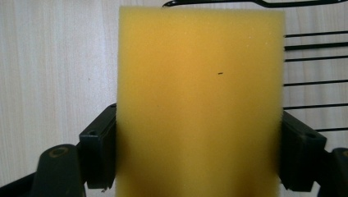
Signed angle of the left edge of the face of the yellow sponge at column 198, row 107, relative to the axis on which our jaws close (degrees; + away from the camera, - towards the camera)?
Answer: -1
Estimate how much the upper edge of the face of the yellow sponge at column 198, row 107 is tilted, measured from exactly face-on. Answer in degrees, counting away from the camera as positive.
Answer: -7
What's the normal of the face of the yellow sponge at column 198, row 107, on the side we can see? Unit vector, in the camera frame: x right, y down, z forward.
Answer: (0.02, 0.06, -1.00)
